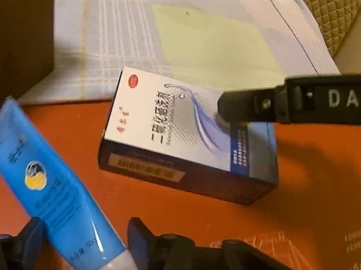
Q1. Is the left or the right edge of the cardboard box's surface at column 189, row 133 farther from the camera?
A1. Right.

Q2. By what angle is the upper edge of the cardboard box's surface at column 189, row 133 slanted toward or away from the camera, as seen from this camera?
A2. 34 deg away.

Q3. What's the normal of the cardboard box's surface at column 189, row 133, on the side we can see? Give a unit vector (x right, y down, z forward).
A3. [0.32, -0.52, -0.79]

